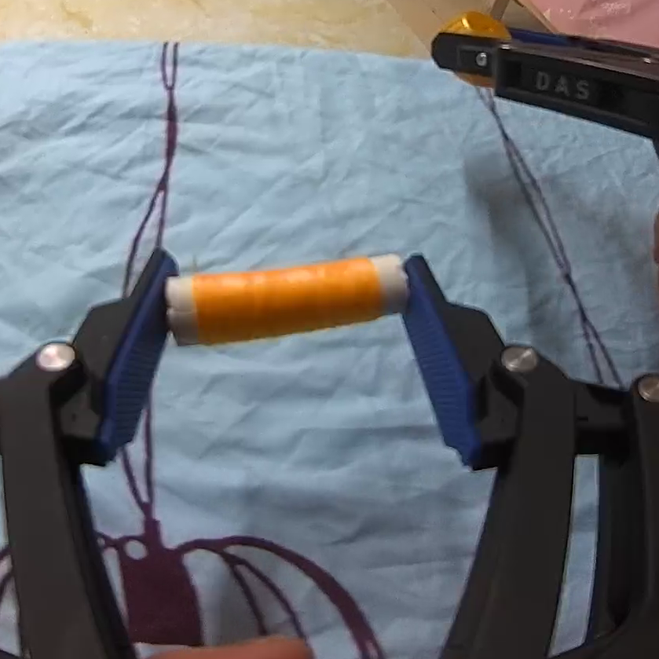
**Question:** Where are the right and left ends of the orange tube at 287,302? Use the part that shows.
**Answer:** 406,283 and 167,313

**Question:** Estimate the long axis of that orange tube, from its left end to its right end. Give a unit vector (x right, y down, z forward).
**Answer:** [0.97, -0.15, 0.20]

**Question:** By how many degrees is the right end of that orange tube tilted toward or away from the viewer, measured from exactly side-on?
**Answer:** 7 deg away from the viewer.

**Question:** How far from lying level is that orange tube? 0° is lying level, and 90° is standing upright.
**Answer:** 4 deg.

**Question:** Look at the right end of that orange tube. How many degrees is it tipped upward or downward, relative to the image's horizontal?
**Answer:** 7 deg upward.

